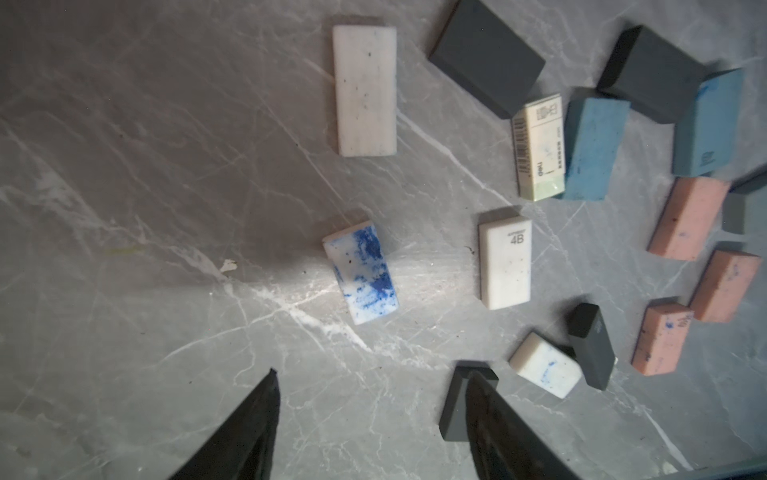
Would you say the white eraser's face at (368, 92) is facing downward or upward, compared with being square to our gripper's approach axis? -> Up.
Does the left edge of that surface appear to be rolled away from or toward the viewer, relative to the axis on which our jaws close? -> Toward.
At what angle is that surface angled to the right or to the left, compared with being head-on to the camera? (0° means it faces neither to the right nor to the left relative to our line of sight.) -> Right by 7 deg.
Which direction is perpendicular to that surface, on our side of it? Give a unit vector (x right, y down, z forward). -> x=0.18, y=0.30, z=-0.94
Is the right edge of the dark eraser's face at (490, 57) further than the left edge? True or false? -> True.
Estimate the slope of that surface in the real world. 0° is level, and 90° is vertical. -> 1 deg.
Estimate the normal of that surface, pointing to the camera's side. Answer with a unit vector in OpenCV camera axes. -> x=0.17, y=0.31, z=-0.94
